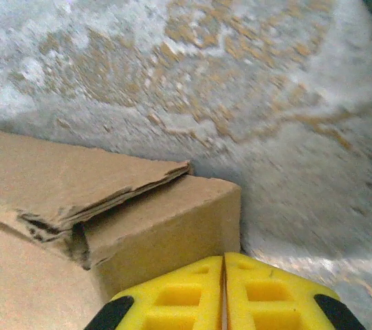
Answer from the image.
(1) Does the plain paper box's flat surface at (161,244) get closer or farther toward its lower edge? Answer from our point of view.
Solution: Farther
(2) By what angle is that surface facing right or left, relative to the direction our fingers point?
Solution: Right by 41°
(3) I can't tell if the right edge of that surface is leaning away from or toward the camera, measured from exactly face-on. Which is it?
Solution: Away
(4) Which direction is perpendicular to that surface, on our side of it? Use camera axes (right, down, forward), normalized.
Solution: x=0.55, y=0.25, z=-0.79
